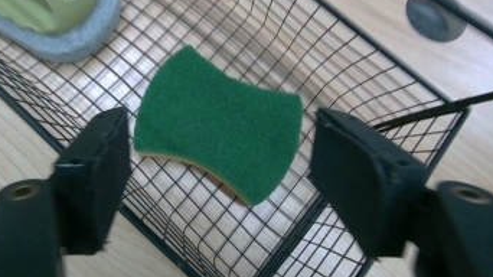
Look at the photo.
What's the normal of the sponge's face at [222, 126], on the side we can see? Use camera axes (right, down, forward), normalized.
(0.17, -0.14, -0.98)
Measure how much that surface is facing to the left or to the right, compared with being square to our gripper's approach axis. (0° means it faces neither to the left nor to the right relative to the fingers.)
0 degrees
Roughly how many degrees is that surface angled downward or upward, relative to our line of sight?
upward by 10 degrees
